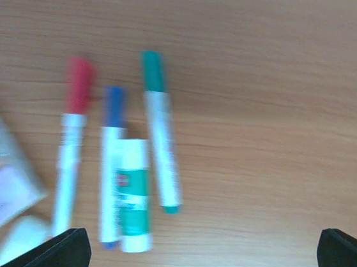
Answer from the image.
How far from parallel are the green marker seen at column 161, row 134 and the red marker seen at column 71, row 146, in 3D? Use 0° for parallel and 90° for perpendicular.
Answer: 17°
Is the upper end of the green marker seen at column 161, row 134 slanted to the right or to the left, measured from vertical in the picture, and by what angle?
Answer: left by 8°
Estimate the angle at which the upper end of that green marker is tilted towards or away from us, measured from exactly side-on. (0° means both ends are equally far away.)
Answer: away by 4°
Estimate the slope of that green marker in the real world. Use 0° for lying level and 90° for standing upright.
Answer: 0°
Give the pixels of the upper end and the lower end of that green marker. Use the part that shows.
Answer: column 149, row 50 and column 172, row 214
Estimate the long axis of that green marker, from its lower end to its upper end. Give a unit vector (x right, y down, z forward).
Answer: x=-0.14, y=-0.99, z=0.06
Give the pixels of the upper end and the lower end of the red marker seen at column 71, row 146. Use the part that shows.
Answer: column 84, row 58 and column 59, row 235
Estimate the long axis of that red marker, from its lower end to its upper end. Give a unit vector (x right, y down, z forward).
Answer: x=0.15, y=-0.99, z=0.04
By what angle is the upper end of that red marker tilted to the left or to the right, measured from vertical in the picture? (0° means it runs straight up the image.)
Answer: right by 8°
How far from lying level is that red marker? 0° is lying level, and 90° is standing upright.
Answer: 0°
